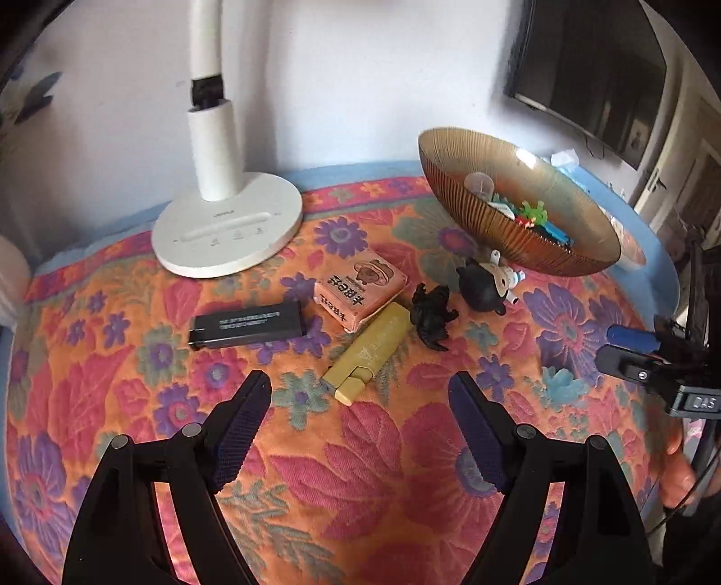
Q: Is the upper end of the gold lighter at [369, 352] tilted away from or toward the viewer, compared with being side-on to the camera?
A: Away from the viewer
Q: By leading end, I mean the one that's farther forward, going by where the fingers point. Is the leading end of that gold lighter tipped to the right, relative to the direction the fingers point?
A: Yes
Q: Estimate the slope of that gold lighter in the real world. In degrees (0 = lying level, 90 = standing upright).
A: 1 degree
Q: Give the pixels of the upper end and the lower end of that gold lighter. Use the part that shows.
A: [405, 308] and [332, 395]
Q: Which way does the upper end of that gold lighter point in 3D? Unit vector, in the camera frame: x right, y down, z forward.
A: x=0.58, y=-0.57, z=0.58
